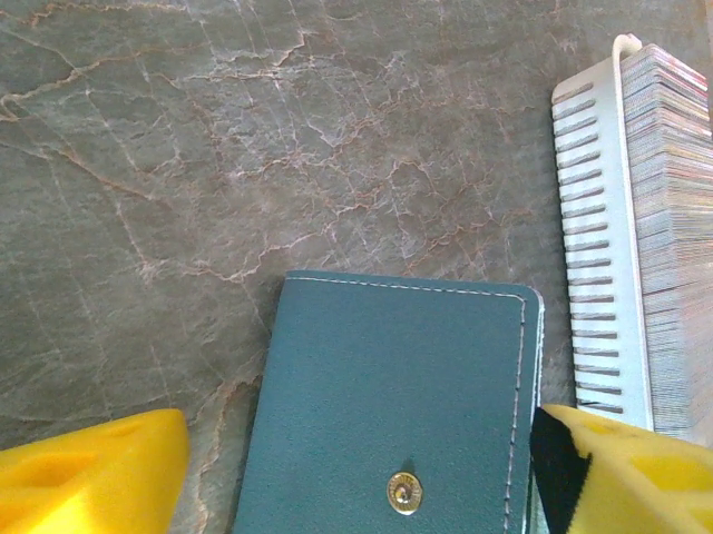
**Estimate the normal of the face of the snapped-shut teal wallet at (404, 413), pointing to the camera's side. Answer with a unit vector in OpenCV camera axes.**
x=-0.40, y=-0.31, z=-0.86

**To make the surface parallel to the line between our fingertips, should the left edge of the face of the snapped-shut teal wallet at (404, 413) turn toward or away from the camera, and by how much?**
turn it toward the camera by 22°

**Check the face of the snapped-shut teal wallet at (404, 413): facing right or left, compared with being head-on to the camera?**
left

